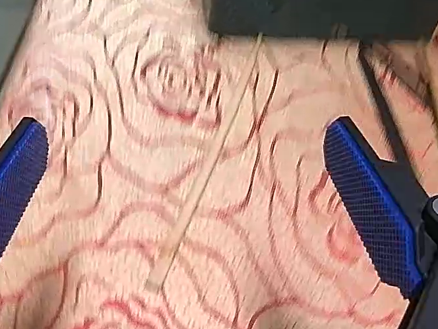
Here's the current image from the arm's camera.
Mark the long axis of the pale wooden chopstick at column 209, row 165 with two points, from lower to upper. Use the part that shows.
column 149, row 291 and column 264, row 34

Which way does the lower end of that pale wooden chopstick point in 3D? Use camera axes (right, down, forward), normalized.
x=-0.32, y=0.77, z=-0.55

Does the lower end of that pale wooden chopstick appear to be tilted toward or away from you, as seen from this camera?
toward me

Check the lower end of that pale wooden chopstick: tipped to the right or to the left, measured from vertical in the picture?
to the left

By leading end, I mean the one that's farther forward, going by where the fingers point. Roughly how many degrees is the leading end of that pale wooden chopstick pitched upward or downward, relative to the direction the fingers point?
20 degrees upward

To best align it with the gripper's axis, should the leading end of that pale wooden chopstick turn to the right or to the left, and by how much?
turn it 24 degrees to the left

